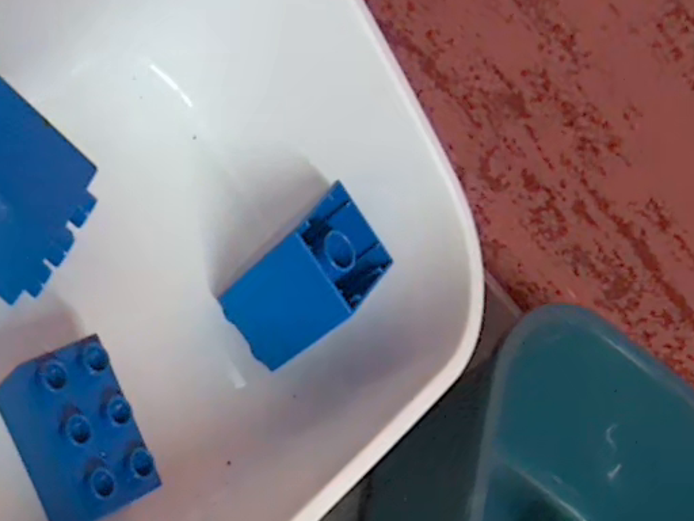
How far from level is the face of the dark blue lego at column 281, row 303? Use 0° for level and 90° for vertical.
90°

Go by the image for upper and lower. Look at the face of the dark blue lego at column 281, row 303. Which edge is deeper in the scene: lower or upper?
the lower edge

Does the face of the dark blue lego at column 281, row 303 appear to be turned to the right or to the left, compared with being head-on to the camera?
to the left

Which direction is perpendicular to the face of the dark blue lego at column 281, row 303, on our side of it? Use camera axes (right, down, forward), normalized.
[-0.42, 0.46, -0.78]

